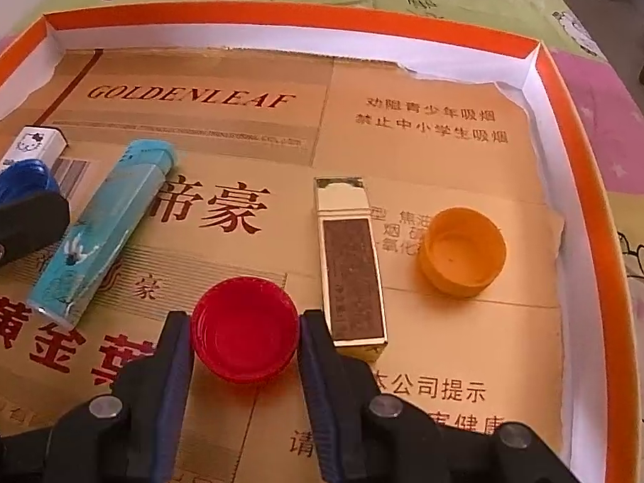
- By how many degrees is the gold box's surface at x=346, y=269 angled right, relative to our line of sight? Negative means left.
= 5
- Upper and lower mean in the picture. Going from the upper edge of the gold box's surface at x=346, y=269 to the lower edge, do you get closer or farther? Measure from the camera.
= closer
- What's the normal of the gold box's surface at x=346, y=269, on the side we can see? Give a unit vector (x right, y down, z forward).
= x=0.03, y=-0.51, z=-0.86
